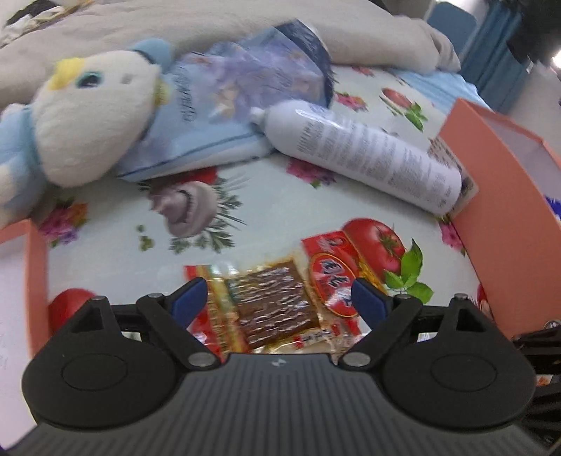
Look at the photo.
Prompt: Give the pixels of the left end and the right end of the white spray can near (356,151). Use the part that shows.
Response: (249,113) and (457,201)

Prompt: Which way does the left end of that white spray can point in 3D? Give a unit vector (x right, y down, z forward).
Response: [-0.93, -0.36, 0.02]

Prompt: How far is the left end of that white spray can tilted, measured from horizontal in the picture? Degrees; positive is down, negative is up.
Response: -23

